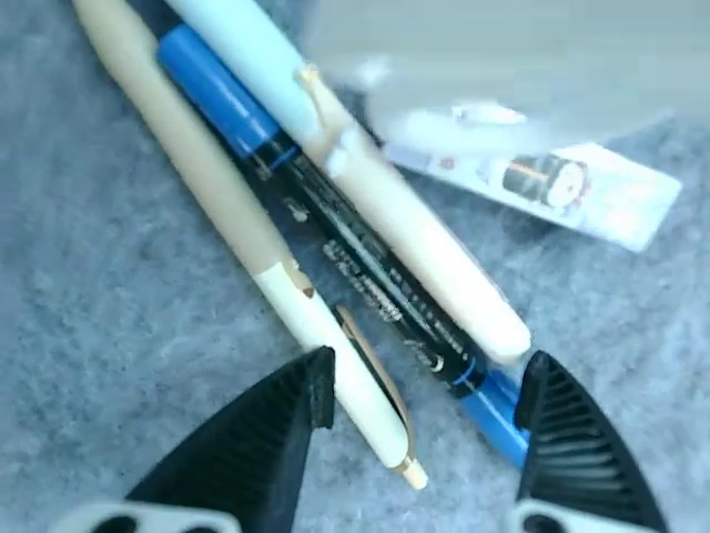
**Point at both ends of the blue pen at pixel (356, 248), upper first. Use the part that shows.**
(165, 36) and (538, 451)

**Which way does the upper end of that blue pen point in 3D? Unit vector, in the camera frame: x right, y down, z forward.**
[-0.65, -0.71, -0.28]

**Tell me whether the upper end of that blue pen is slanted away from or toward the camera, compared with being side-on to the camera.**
Toward the camera.

